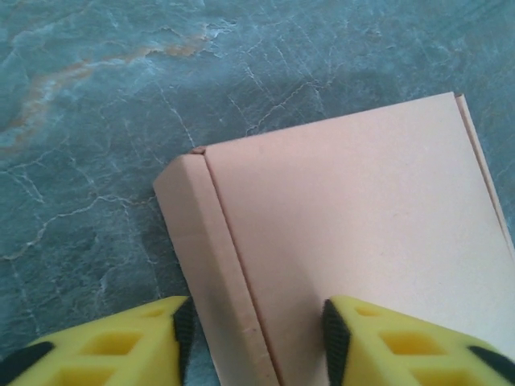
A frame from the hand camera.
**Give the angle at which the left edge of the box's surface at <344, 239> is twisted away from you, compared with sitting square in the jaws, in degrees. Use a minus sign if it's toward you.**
-29

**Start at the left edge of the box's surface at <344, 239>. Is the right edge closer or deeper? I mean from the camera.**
Deeper

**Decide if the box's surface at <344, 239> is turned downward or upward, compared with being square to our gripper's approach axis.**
Up

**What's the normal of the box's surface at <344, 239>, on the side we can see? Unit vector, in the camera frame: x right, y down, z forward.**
(0.48, -0.16, -0.86)

